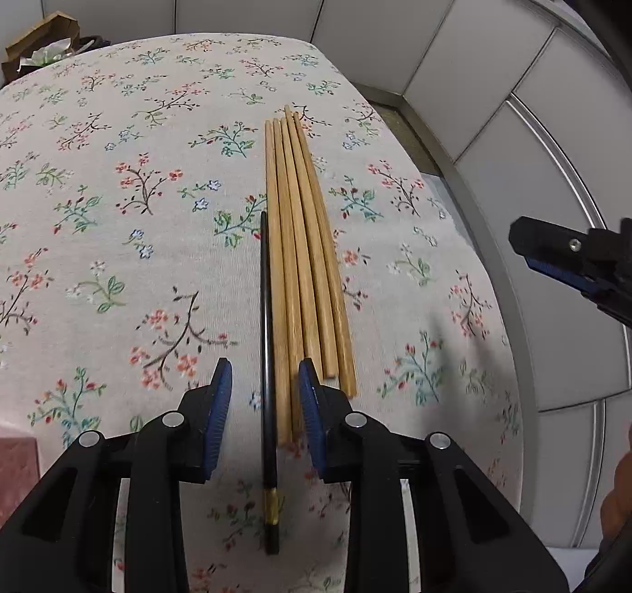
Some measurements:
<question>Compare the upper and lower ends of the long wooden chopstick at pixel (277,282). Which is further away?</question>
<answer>The upper end.</answer>
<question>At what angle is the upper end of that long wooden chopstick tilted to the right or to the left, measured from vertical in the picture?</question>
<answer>To the left by 3 degrees.</answer>
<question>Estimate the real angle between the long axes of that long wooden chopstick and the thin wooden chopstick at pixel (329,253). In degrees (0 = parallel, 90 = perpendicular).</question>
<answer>2 degrees.</answer>
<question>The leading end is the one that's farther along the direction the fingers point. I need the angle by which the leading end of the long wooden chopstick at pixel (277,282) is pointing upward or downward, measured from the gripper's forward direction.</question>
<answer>Upward by 53 degrees.</answer>
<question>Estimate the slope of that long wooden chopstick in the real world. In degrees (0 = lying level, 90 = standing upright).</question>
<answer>2 degrees.</answer>
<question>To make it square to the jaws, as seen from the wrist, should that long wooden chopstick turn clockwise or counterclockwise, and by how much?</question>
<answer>Turn it clockwise by 3 degrees.</answer>
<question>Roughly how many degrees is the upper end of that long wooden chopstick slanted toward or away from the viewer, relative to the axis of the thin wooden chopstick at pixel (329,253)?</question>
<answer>0 degrees.</answer>
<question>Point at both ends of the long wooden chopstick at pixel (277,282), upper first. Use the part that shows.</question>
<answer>(267,120) and (285,446)</answer>
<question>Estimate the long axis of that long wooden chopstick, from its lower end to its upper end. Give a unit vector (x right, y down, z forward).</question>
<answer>[-0.10, -0.93, 0.37]</answer>
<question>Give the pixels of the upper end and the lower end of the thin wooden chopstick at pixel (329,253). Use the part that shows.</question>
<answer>(296,112) and (350,398)</answer>
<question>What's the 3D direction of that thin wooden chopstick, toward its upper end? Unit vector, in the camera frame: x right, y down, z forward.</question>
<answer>[-0.13, -0.92, 0.36]</answer>
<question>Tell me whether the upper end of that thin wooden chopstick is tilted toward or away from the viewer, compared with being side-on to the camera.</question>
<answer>Away from the viewer.</answer>
